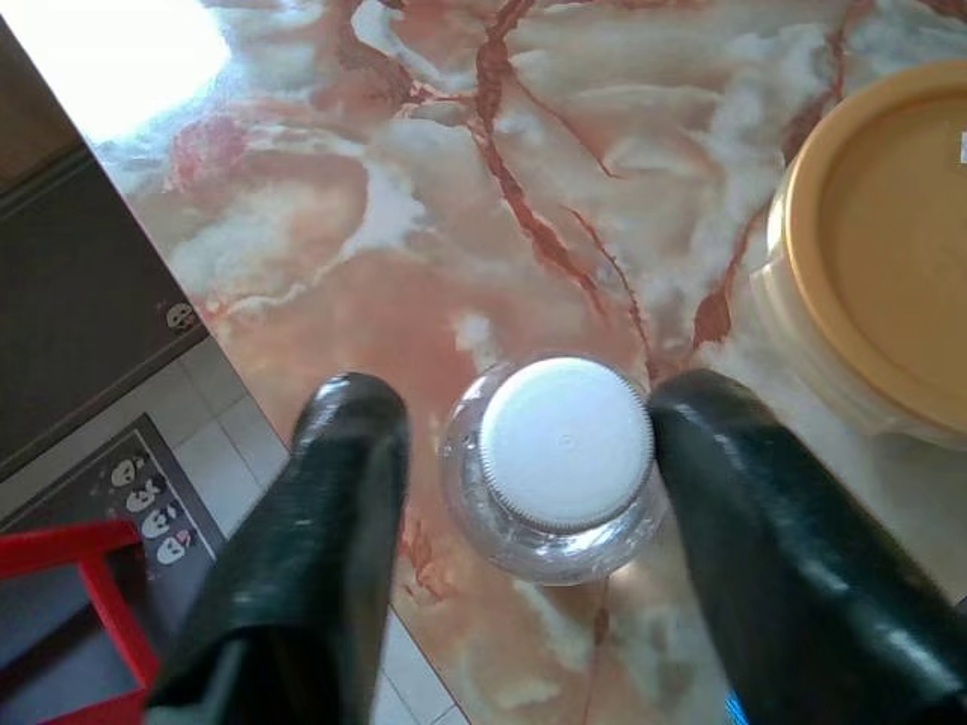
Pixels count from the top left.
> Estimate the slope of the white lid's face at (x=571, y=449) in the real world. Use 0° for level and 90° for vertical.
2 degrees.
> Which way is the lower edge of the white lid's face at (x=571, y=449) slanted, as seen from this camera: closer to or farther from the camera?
Closer.
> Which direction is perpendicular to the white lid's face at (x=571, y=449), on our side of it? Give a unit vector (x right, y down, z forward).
(-0.10, -0.32, -0.94)
